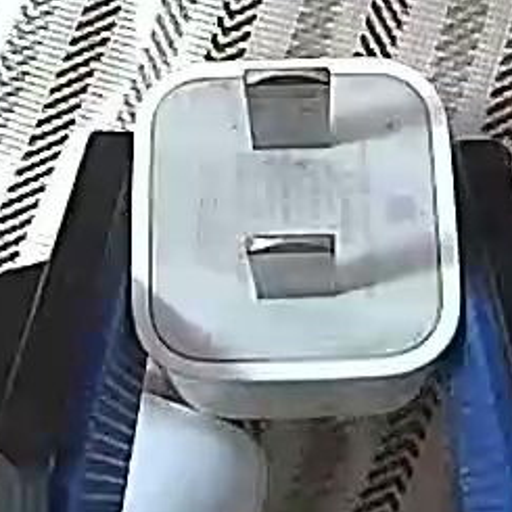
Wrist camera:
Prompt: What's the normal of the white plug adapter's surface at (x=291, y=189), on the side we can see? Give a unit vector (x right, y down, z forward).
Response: (-0.02, -0.40, -0.92)

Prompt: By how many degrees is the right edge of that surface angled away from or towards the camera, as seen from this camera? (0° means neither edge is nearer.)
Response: 0 degrees

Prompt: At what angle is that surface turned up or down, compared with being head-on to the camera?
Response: 26 degrees up

